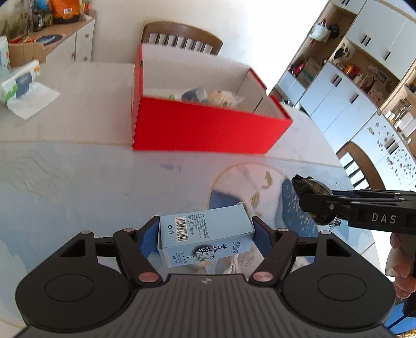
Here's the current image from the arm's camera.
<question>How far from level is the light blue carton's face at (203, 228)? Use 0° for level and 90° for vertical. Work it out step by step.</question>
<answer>Normal (right, down, forward): (-0.02, -0.76, -0.65)
Up: (0.36, -0.58, -0.73)
Result: 25 degrees</answer>
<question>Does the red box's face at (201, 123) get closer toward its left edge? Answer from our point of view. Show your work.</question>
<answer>Normal (right, down, forward): (0.23, 0.85, -0.47)
Result: Yep</answer>
